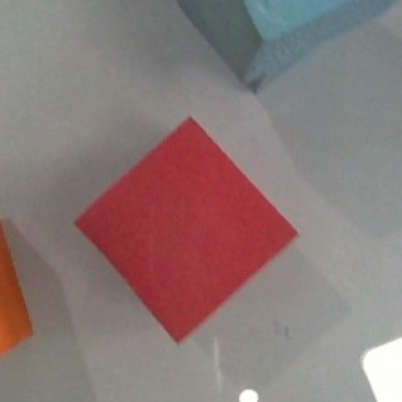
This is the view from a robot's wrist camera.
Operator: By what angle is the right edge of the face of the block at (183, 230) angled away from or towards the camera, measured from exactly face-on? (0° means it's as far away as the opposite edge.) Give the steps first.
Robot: Normal (right, down, forward): (0.07, -0.06, -1.00)
Result: Away by 2 degrees
